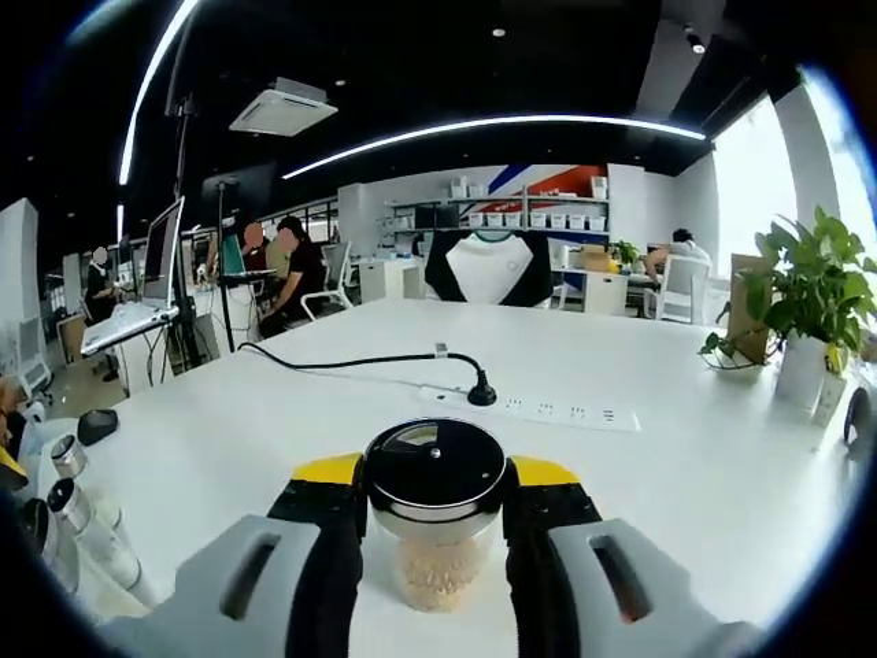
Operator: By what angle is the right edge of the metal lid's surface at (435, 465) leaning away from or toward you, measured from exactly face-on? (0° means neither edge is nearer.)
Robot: toward by 2°
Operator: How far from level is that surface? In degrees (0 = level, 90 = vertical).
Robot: 0°
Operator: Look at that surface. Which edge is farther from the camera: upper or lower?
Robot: upper
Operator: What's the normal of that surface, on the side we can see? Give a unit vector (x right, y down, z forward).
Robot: (-0.02, -0.95, -0.30)
